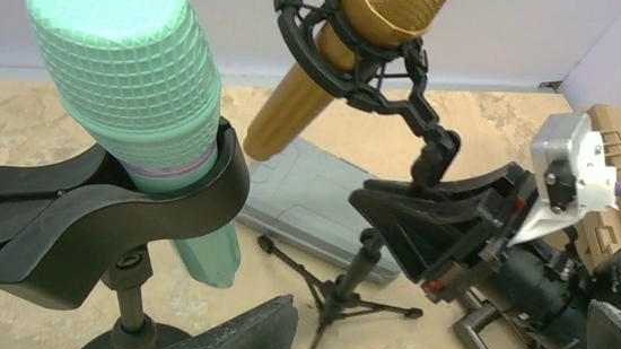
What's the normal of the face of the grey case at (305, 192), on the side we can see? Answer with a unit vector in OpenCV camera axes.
(0.23, -0.58, -0.78)
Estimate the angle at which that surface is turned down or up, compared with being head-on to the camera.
35° up
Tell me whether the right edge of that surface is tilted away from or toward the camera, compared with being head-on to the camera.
away
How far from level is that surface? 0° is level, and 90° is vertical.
0°
